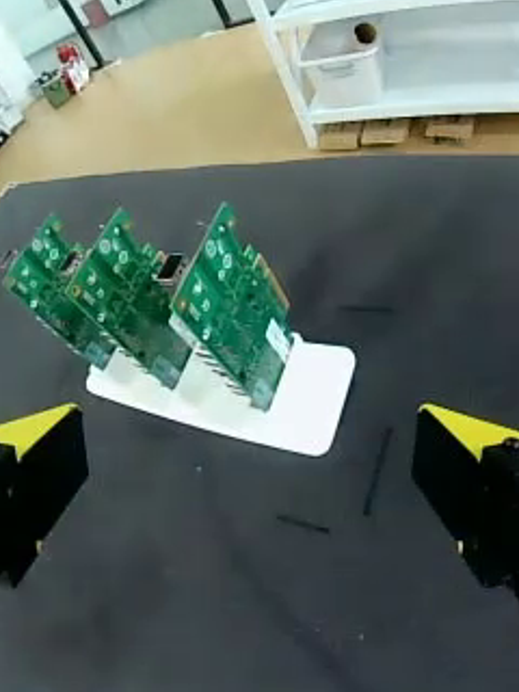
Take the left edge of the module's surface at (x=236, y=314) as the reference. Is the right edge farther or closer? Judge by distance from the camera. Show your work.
Normal (right, down, forward): (0.87, 0.13, -0.48)
Result: farther
